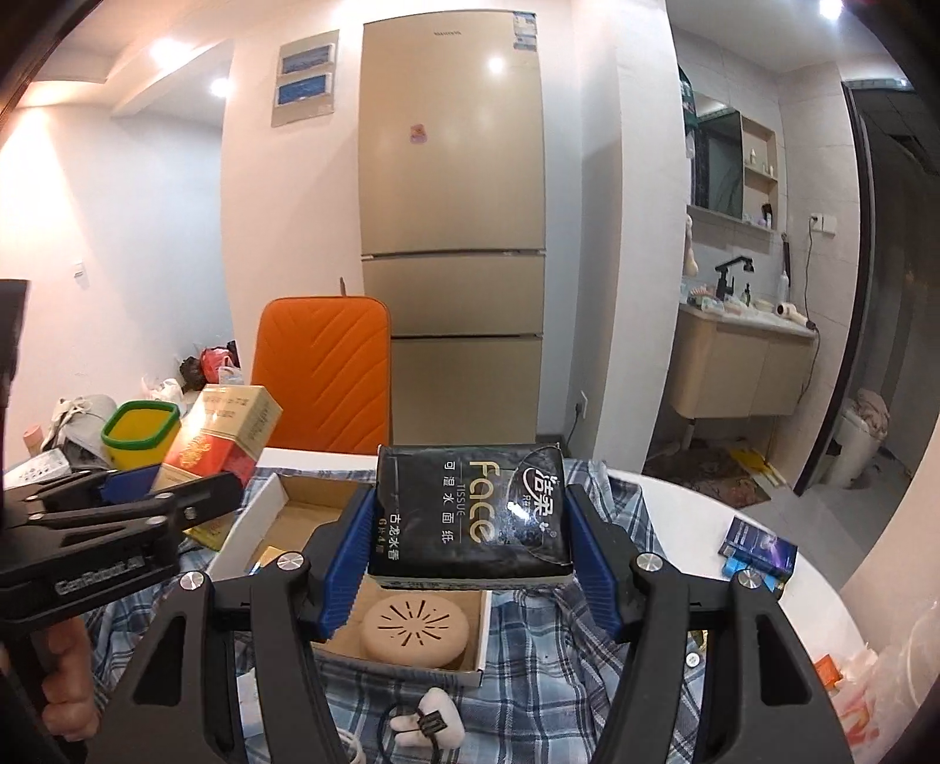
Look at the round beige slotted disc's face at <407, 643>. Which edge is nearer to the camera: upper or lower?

Lower.

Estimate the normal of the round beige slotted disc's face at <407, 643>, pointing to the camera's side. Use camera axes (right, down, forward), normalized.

x=-0.02, y=-0.99, z=-0.17

